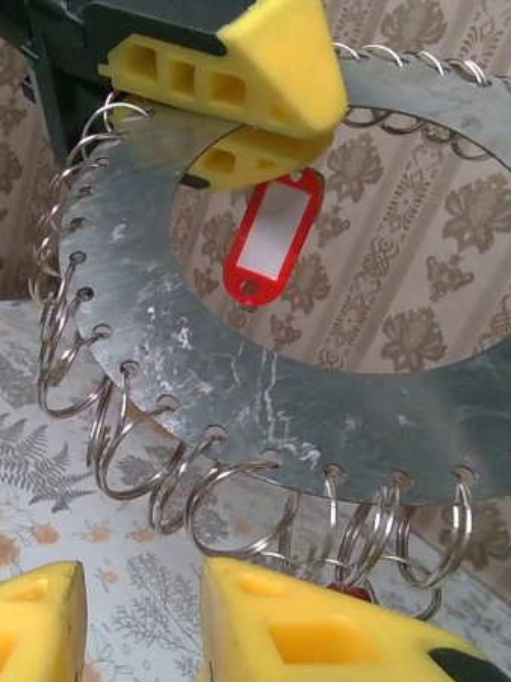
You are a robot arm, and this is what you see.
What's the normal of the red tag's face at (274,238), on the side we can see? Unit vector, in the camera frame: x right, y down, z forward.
[-0.11, 0.07, -0.99]
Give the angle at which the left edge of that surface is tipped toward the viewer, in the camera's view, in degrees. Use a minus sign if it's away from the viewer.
-5
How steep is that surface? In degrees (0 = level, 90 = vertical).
77 degrees
